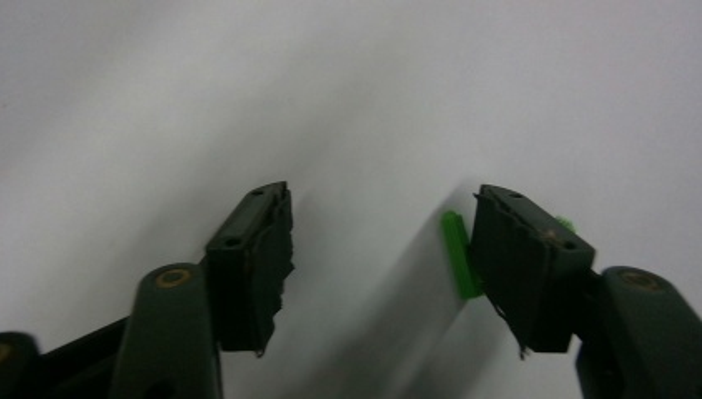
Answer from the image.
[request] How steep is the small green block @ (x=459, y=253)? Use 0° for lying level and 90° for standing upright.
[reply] 2°
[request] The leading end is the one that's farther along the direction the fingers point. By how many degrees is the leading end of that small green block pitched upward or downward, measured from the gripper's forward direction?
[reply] upward by 64°
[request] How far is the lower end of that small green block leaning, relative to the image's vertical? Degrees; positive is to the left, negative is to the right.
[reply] -14
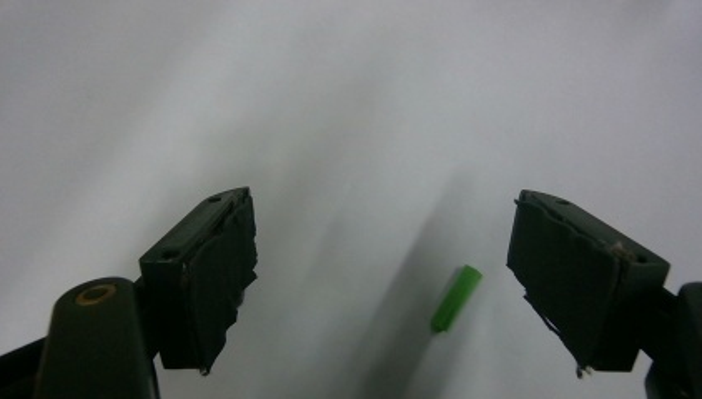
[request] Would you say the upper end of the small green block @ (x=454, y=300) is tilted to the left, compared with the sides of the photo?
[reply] no
